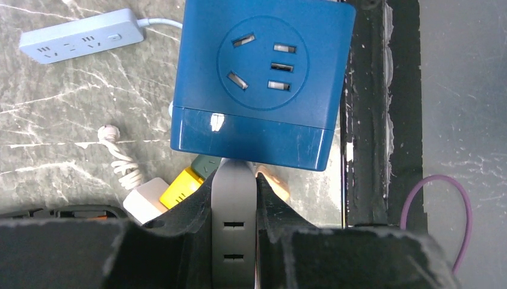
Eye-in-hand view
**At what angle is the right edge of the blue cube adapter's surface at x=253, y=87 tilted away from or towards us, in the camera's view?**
2 degrees away

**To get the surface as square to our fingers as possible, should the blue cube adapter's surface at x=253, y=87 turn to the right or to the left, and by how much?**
turn it 3 degrees left

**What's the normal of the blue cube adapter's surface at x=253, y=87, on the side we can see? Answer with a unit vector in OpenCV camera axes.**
(0.04, 0.12, -0.99)

